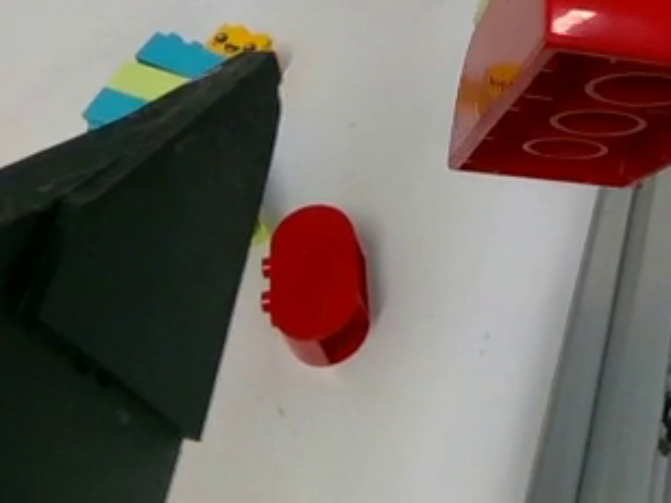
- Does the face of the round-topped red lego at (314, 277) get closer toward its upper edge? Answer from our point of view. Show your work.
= Normal (right, down, forward): x=-0.21, y=-0.44, z=-0.87
Result: Nope
